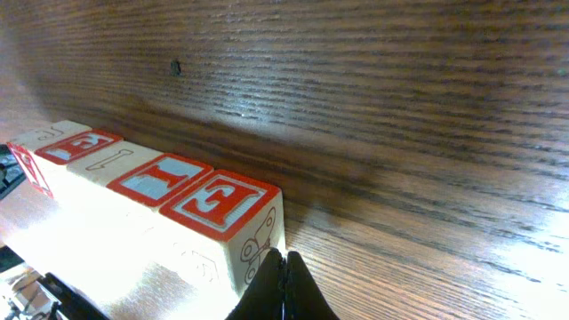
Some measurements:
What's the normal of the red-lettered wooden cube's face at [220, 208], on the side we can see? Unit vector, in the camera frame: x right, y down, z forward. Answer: x=-0.05, y=-0.86, z=-0.51
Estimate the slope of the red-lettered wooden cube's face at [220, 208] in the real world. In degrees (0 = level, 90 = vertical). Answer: 89 degrees
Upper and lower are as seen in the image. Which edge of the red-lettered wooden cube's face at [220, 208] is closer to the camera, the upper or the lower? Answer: Lower
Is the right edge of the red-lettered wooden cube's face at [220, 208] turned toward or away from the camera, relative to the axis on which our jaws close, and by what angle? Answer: Toward by 3 degrees
